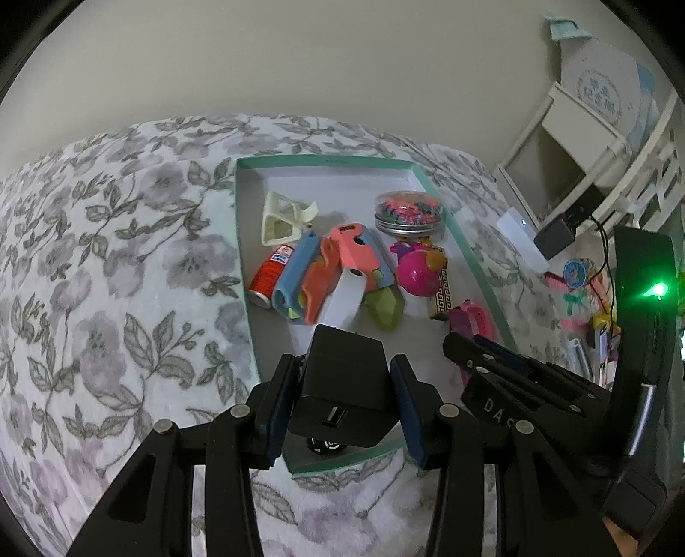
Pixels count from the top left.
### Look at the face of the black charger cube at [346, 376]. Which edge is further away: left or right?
the right edge

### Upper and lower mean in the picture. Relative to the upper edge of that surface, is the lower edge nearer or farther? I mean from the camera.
nearer

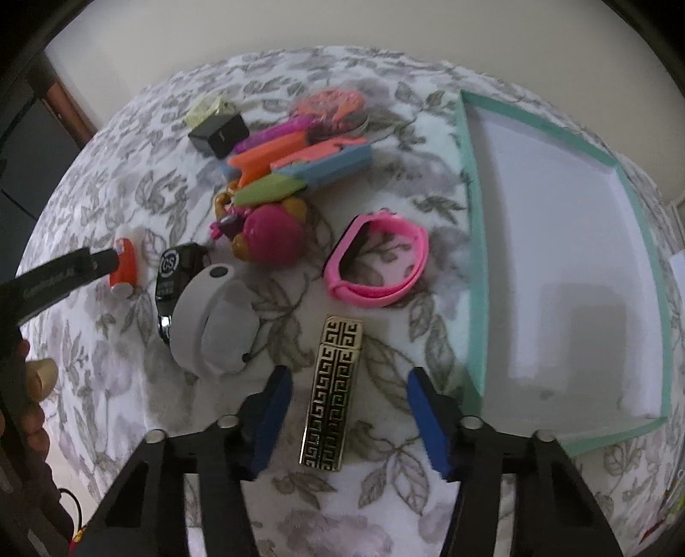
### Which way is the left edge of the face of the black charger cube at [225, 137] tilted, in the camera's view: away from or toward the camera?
toward

